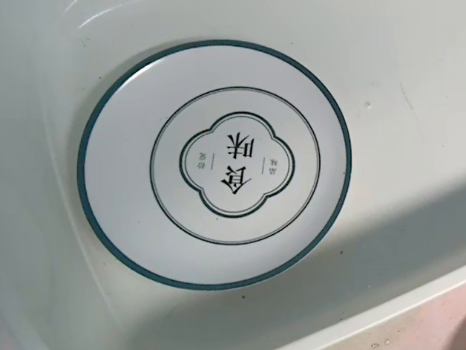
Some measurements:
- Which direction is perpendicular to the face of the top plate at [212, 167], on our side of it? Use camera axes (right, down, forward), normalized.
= [-0.20, -0.35, -0.92]
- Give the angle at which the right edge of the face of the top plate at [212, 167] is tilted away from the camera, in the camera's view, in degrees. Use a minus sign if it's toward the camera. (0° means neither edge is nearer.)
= -14
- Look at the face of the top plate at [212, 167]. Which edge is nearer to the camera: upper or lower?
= the lower edge
